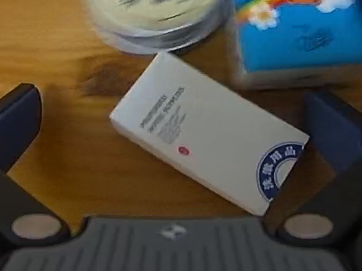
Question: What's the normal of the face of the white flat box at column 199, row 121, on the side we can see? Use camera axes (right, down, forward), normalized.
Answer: [-0.02, -0.28, -0.96]

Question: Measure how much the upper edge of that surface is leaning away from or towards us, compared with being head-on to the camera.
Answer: 18 deg away

